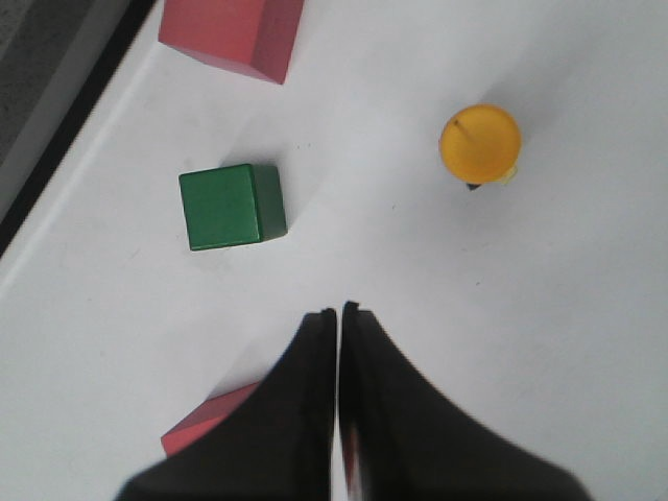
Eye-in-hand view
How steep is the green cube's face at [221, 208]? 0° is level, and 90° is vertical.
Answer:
2 degrees
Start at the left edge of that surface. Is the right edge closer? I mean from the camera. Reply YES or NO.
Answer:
YES
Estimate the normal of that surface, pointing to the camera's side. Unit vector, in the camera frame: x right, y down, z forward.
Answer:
[-0.26, 0.14, -0.96]
